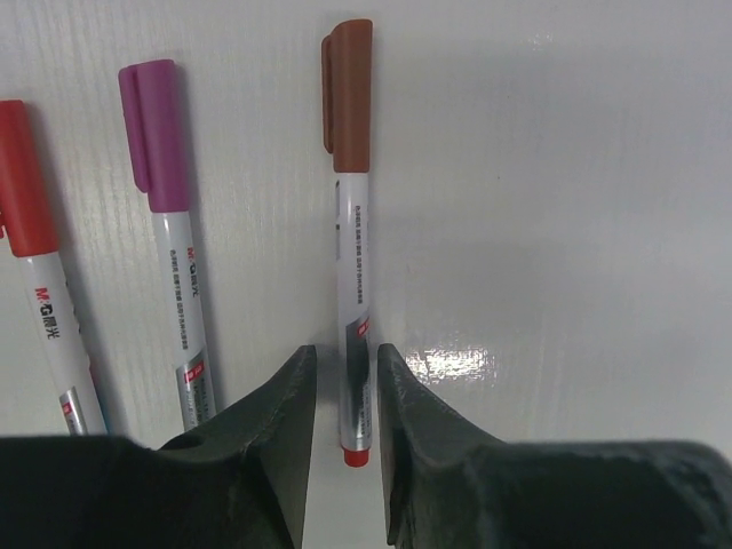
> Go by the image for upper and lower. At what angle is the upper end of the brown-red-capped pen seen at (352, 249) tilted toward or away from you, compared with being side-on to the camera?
12 deg toward me.
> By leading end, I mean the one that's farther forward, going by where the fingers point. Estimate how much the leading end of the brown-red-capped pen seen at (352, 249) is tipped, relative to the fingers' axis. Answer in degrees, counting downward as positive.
-56
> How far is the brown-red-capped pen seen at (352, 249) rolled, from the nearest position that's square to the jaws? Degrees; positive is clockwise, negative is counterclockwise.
-1
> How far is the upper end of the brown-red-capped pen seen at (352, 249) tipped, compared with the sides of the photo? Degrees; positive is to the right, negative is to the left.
-1
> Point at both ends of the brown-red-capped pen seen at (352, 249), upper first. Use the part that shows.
(347, 20) and (357, 466)
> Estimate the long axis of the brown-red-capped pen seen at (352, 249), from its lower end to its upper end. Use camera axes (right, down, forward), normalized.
[-0.02, -0.97, -0.22]
